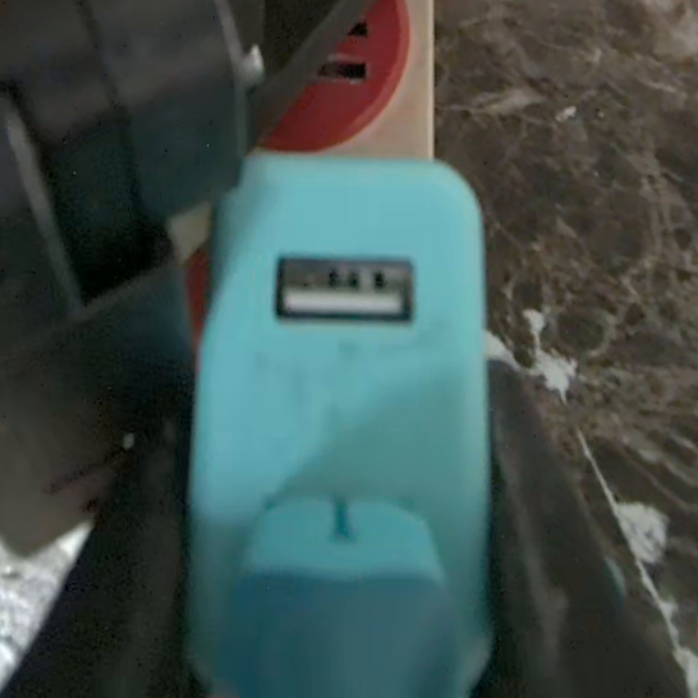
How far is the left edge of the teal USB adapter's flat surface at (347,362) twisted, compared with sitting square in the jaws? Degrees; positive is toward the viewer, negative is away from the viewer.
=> 1
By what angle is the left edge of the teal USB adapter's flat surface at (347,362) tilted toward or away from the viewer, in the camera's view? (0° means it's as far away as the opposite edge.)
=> 2 deg toward the viewer.
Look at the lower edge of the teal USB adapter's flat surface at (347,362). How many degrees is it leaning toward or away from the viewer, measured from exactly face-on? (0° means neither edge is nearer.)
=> 5 deg away from the viewer.
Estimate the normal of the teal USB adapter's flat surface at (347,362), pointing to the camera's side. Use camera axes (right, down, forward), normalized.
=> (0.04, 0.07, -1.00)
